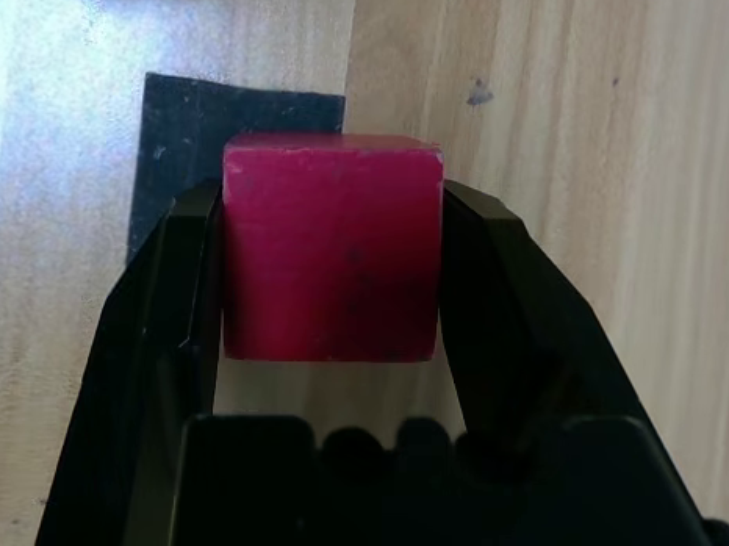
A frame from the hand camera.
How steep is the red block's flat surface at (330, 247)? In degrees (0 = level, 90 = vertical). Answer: 9 degrees
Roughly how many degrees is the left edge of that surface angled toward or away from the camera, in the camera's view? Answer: 4 degrees toward
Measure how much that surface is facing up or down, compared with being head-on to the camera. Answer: 15 degrees down
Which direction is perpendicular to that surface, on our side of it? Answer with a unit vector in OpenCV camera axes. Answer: x=0.12, y=0.29, z=-0.95
